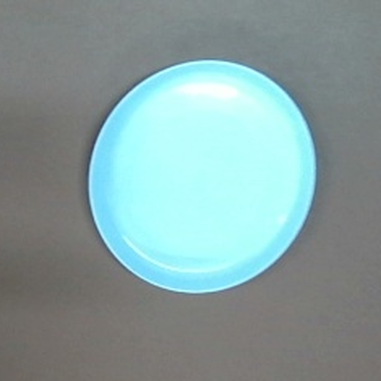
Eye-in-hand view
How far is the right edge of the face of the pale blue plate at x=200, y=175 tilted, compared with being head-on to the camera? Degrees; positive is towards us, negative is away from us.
-6
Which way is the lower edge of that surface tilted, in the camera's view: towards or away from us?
Away.
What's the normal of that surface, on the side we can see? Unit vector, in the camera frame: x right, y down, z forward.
[0.09, 0.21, -0.97]
